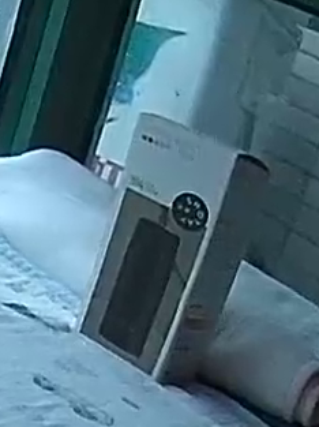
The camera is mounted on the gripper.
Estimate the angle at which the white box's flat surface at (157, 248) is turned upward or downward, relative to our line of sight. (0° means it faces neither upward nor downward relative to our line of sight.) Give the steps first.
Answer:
Normal (right, down, forward): (-0.40, -0.07, -0.91)
Result: 2° up
